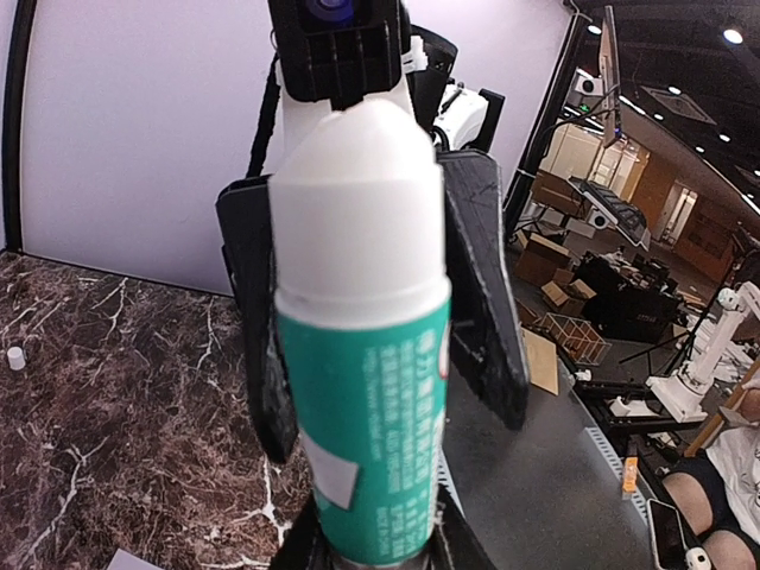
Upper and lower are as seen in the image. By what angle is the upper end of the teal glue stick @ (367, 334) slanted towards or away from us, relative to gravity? 5° away from us
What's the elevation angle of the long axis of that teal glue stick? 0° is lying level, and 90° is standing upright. 70°
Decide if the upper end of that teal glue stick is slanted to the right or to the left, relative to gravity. To the left
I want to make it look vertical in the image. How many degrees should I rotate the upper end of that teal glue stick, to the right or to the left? Turn it 2° to the right
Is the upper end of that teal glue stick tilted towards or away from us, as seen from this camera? Towards us
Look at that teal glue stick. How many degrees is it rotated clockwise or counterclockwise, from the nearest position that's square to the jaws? 0°
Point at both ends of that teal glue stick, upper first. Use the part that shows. (361, 100) and (374, 568)
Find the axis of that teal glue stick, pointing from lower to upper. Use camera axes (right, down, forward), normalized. [-0.02, -0.95, -0.30]
